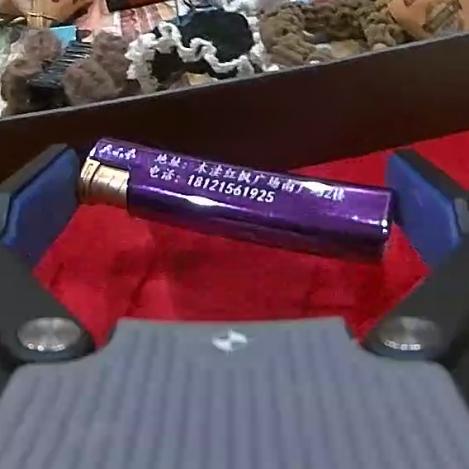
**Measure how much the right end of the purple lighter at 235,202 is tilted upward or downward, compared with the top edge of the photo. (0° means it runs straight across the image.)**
12° down.

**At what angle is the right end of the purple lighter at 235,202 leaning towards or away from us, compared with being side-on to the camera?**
13° towards.

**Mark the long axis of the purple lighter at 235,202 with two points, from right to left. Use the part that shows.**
389,231 and 82,164

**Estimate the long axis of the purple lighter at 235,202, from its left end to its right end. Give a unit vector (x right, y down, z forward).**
x=0.95, y=0.23, z=-0.20

